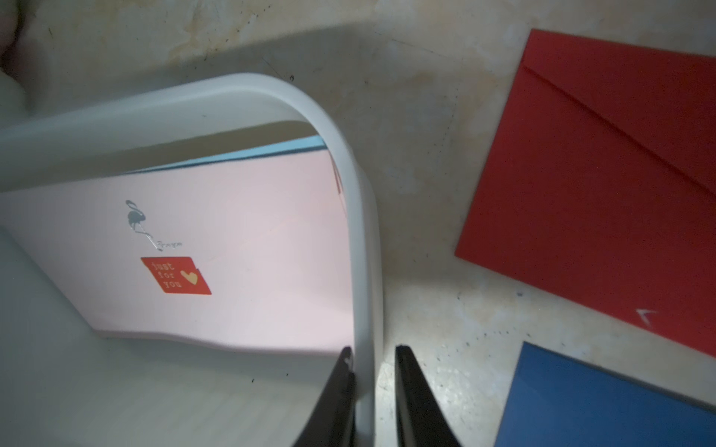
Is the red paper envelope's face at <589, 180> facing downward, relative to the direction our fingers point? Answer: no
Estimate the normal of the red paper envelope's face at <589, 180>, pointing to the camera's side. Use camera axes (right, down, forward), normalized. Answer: x=-0.30, y=0.03, z=-0.95
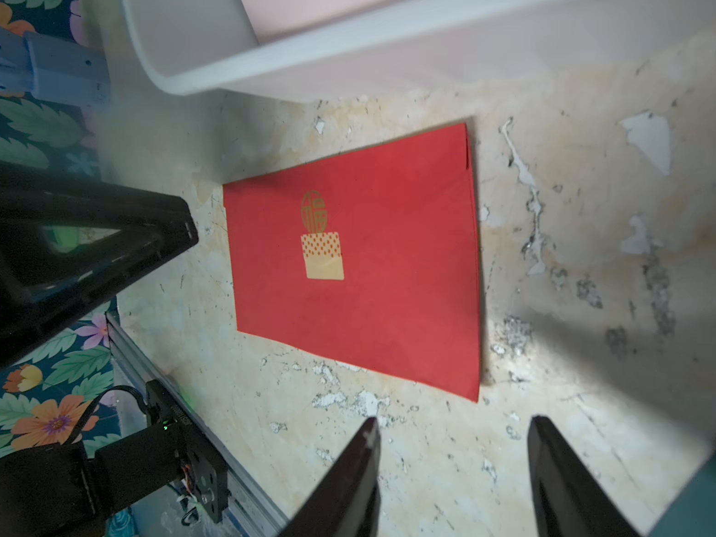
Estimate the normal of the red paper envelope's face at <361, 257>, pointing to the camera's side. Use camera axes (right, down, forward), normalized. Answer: x=-0.74, y=0.15, z=-0.66
